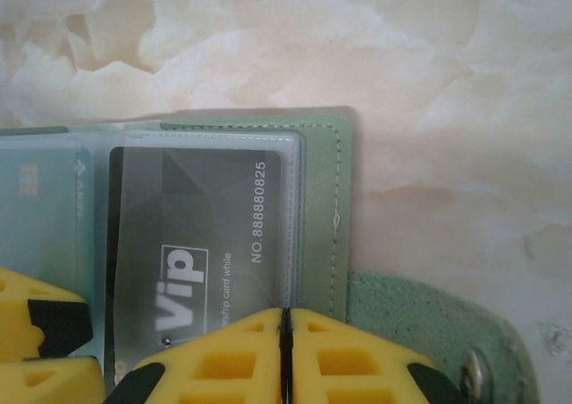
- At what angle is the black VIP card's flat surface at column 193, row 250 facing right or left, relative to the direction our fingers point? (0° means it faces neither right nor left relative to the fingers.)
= Left by 18 degrees.
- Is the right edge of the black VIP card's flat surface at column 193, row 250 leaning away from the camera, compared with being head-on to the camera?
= No.
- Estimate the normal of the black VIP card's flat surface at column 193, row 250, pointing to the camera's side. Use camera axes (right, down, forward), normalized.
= x=-0.27, y=0.02, z=-0.96
